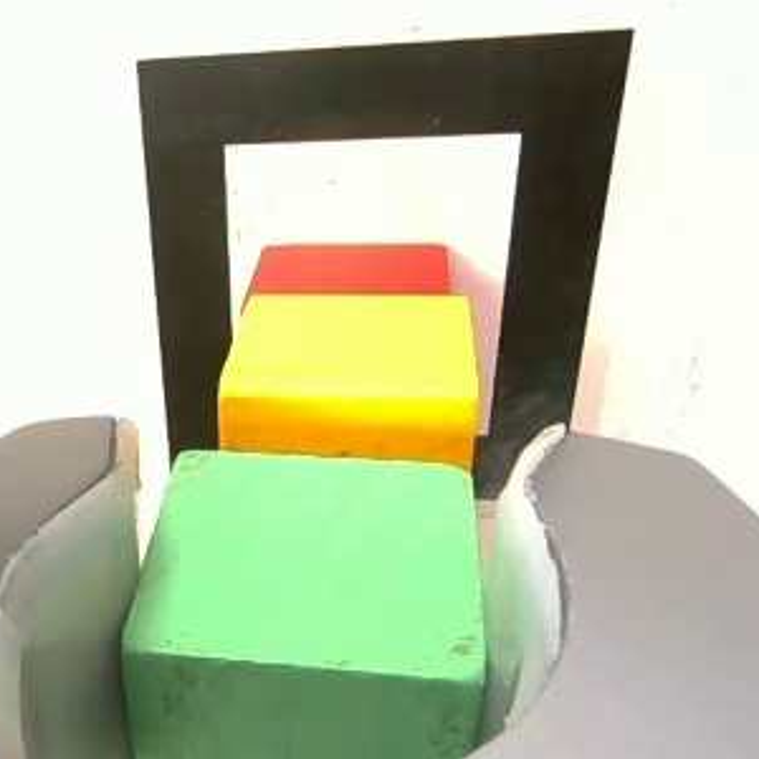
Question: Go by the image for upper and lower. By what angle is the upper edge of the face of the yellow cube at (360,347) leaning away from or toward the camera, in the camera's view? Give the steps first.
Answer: Normal (right, down, forward): x=0.04, y=-0.89, z=-0.45
Result: 65 degrees away

